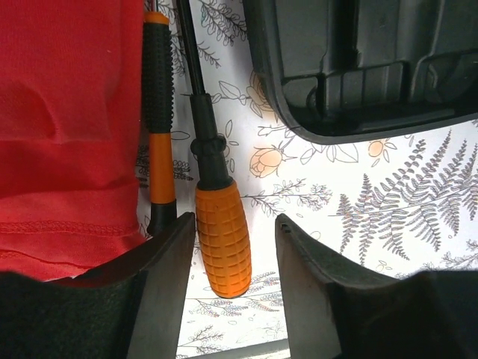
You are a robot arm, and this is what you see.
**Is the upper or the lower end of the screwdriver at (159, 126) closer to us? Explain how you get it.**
Ends: upper (155, 1); lower (163, 235)
Axis, lower to upper (right, down, forward): x=0.04, y=-0.95, z=-0.30
Result: The upper end

